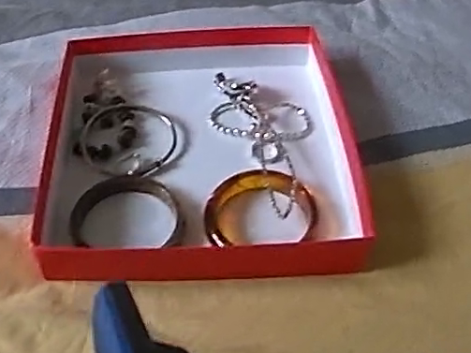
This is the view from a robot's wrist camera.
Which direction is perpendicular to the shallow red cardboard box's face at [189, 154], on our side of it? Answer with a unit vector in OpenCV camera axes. (0.06, -0.65, -0.76)
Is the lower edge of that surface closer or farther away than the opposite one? Closer.
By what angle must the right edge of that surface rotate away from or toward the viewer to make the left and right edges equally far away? 0°.
